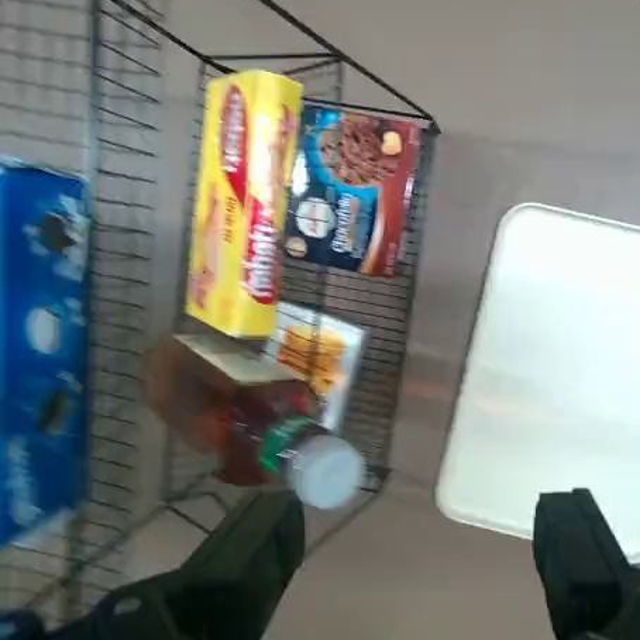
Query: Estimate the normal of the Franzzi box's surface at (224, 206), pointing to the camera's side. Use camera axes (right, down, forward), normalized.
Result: [-0.81, 0.00, -0.58]
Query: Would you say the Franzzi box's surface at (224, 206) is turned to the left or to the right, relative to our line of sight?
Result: Left.
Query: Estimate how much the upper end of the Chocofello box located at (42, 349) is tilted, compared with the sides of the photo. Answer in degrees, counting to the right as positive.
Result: 3
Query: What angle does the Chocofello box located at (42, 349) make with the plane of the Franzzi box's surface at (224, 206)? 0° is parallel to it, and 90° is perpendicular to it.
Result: 0°.
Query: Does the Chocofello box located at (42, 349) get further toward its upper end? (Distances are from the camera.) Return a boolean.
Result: False
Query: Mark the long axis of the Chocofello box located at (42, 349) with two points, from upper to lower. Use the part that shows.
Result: (50, 166) and (33, 538)
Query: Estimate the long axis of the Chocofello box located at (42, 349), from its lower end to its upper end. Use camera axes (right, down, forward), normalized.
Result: [0.12, -0.98, -0.16]
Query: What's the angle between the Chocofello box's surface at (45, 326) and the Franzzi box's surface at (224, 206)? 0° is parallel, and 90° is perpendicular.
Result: 63°.
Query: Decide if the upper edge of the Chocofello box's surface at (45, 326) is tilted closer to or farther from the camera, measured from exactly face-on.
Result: Closer.
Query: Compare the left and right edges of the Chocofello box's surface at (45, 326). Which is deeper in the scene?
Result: Right.
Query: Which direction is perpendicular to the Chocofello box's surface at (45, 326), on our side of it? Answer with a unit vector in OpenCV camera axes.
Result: [0.88, 0.18, -0.44]
